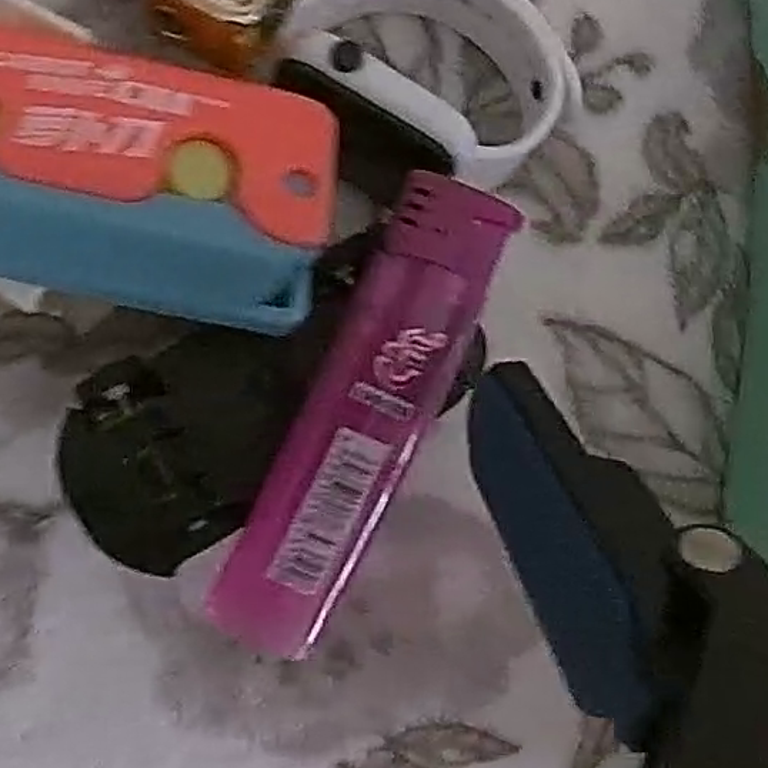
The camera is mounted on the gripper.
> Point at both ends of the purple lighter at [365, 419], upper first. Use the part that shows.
[474, 188] and [242, 642]
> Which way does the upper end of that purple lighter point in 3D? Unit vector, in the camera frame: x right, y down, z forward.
[0.44, -0.90, 0.06]
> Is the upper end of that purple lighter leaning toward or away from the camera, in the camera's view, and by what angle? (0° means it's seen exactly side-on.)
Away from the camera by 1°
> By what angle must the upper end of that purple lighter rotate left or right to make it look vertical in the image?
Turn it left by 27°
